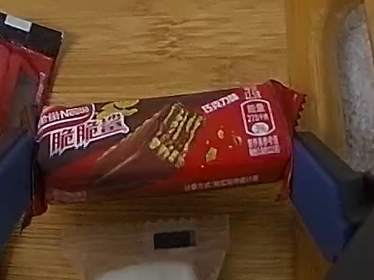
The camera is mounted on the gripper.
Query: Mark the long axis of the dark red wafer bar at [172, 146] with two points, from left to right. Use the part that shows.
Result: [36, 161] and [308, 126]
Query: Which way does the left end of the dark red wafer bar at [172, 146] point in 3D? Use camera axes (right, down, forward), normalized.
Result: (-0.99, 0.13, -0.07)
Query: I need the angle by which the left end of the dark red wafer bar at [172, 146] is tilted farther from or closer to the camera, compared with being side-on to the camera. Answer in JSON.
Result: {"direction": "closer", "degrees": 3}
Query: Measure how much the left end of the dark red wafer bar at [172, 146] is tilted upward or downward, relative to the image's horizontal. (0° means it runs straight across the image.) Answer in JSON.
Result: {"direction": "down", "degrees": 7}
